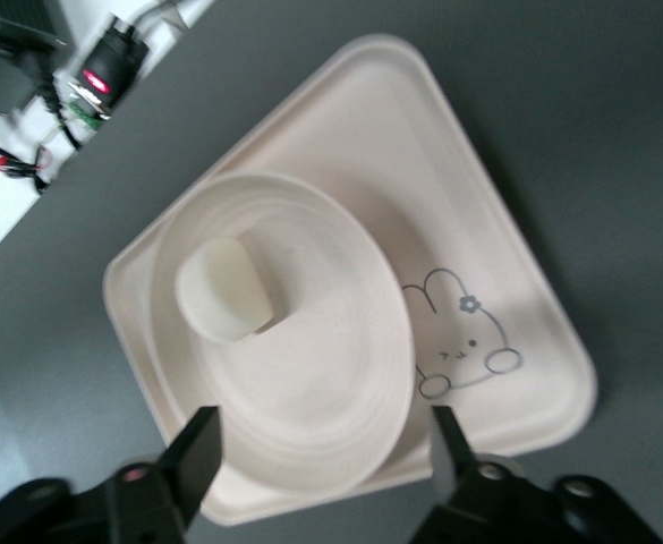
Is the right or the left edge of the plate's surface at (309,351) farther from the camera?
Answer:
the left edge
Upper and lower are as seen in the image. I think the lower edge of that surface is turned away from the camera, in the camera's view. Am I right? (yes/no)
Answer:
yes
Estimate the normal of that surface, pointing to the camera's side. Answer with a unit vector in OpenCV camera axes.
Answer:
(-0.48, 0.14, -0.86)
